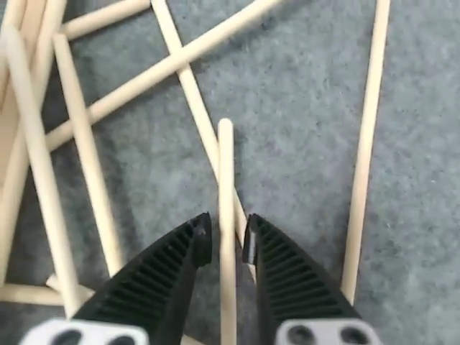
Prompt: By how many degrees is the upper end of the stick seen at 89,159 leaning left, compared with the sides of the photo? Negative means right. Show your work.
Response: Ends: upper 59,34; lower 117,274
Result: 14

